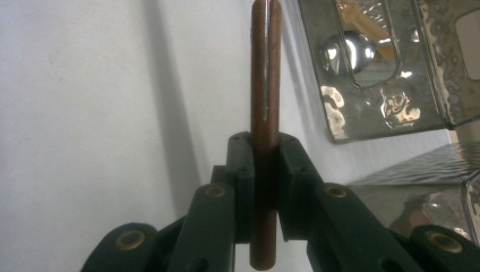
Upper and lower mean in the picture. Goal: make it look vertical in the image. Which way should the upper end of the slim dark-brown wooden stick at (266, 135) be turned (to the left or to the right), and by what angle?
0°.
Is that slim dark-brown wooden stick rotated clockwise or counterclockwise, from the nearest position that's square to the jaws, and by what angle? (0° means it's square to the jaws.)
1° CCW.
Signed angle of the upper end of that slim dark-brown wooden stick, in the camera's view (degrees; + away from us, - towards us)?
-10
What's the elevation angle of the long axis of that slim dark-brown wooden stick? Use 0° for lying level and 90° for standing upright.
15°.
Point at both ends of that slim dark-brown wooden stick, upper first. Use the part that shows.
(265, 0) and (266, 269)
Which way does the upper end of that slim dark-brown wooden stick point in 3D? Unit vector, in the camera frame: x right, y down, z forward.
[-0.02, -0.99, -0.13]
